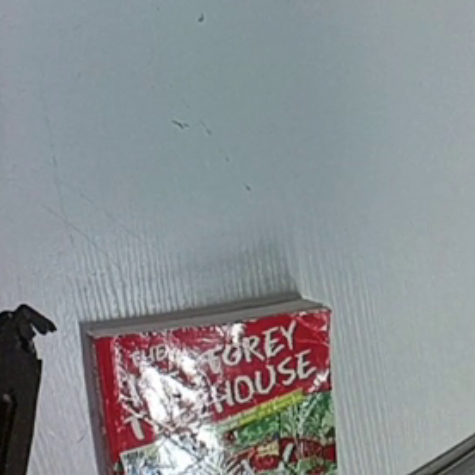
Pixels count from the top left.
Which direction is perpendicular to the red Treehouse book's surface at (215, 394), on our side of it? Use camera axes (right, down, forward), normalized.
x=0.40, y=0.10, z=-0.91
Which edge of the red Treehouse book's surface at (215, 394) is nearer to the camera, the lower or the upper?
upper
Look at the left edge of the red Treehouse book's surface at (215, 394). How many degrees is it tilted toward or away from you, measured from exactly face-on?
toward by 23 degrees
